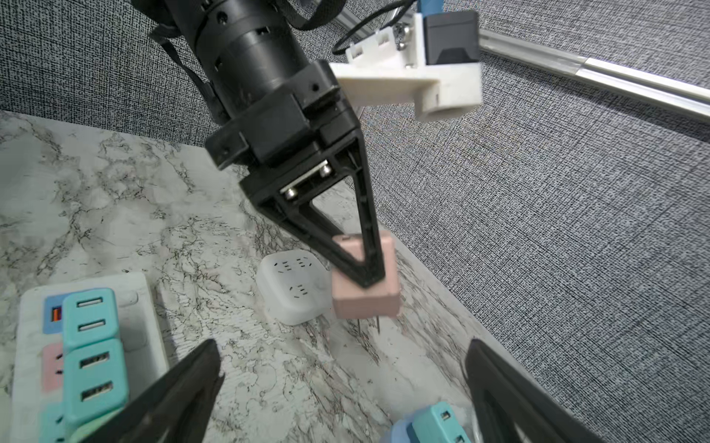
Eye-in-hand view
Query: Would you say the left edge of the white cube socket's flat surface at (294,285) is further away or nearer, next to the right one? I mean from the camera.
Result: Nearer
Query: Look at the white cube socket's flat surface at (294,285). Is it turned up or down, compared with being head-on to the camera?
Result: Up
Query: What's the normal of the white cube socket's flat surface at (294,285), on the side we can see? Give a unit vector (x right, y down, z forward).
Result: [0.45, -0.79, -0.42]
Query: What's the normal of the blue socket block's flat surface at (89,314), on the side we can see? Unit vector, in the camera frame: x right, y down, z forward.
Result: [0.42, -0.80, -0.43]
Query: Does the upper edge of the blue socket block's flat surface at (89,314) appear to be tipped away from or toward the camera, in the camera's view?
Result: Away from the camera
